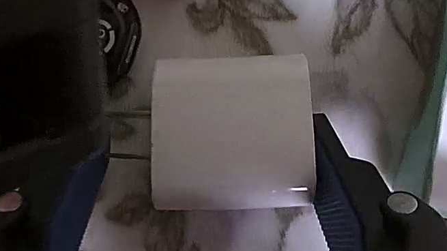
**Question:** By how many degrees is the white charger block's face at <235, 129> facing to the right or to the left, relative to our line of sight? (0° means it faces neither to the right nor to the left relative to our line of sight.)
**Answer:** 2° to the right

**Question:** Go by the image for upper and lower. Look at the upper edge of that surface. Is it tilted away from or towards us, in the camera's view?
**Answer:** Away from us

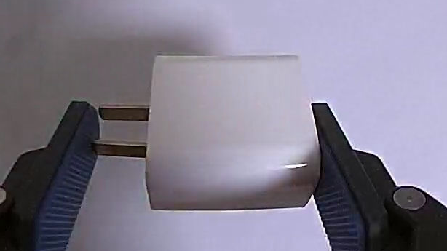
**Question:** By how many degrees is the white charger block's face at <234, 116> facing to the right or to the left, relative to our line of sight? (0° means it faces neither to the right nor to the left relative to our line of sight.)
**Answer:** 4° to the right

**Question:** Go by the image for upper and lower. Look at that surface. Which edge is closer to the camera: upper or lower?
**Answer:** The lower edge

